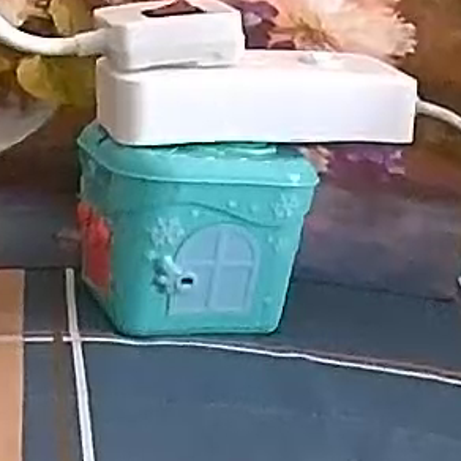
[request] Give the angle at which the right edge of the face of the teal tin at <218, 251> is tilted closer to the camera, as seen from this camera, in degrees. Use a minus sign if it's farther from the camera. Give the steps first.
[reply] Normal (right, down, forward): (0.32, 0.39, -0.86)
Result: -20
